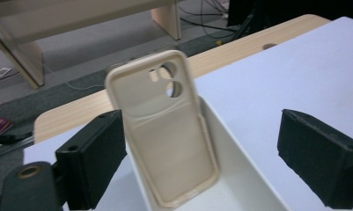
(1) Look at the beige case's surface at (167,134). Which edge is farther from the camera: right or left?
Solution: the right edge
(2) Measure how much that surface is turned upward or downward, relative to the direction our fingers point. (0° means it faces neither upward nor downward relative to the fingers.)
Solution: upward by 5 degrees
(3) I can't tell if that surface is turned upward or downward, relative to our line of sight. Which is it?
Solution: downward
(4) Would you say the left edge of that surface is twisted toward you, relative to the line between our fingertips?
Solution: yes
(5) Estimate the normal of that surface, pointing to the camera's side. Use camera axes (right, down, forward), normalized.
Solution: [0.34, 0.20, -0.92]
